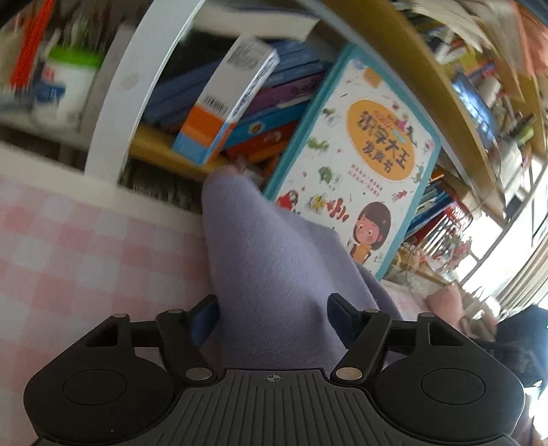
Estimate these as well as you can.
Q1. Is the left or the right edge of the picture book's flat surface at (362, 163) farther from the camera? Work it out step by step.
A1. Normal (right, down, forward): x=0.36, y=0.25, z=-0.90
Result: The right edge.

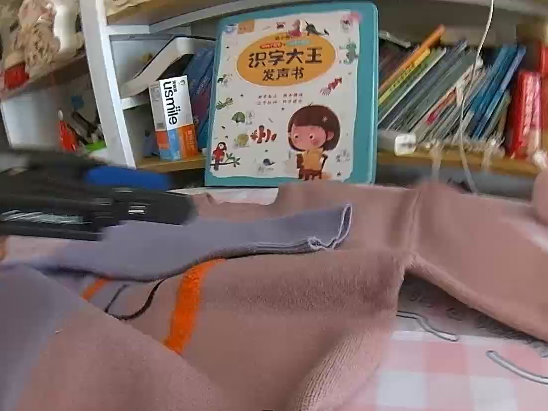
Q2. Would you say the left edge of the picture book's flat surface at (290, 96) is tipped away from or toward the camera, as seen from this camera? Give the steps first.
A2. Normal (right, down, forward): x=-0.40, y=-0.01, z=-0.92
Result: Away from the camera.

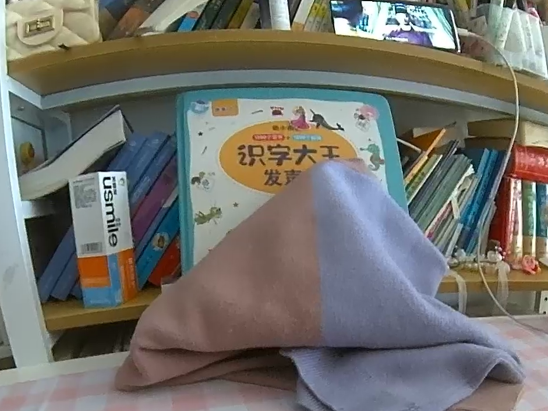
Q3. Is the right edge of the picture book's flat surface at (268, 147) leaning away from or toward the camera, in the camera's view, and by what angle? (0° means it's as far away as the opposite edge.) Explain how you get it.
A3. Normal (right, down, forward): x=0.09, y=-0.33, z=-0.94
Result: 5° away from the camera.

